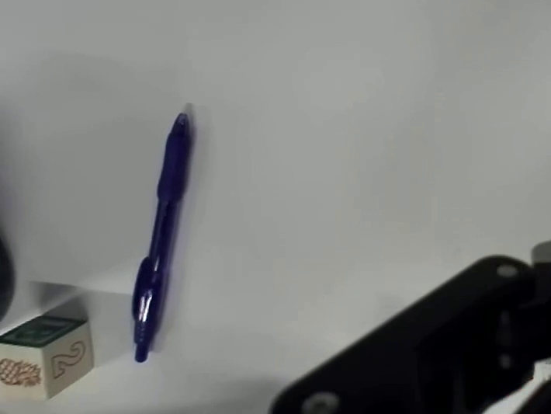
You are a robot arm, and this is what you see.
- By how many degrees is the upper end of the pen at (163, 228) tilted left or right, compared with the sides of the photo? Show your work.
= Ends: upper (187, 104); lower (137, 362)
Result: 11 degrees right.
